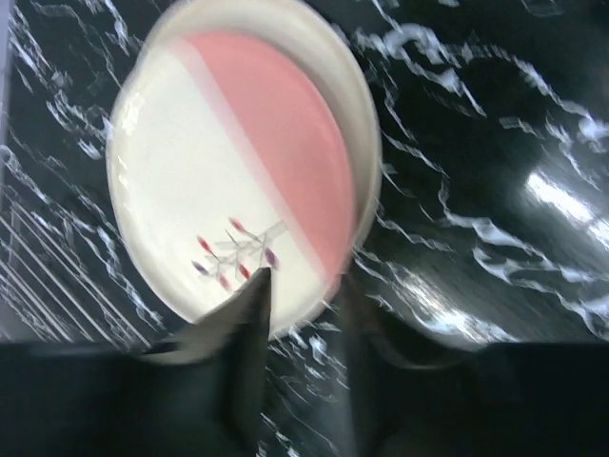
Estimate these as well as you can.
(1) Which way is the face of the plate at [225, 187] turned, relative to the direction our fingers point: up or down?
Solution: up
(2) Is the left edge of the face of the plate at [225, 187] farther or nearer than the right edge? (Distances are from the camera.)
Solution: farther
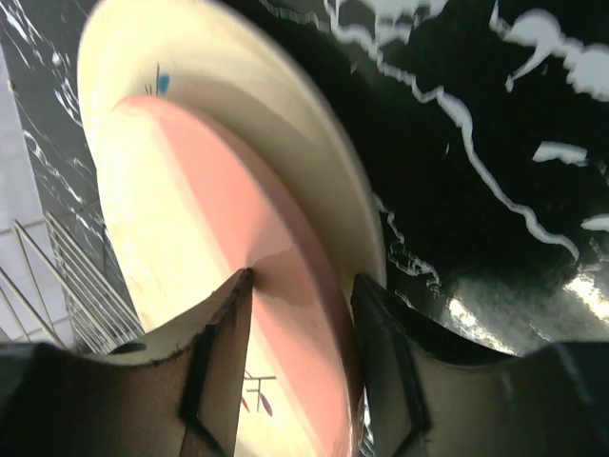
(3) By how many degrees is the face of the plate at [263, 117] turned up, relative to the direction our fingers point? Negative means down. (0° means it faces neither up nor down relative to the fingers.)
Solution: 15
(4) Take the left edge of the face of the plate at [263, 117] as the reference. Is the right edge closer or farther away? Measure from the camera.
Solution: closer
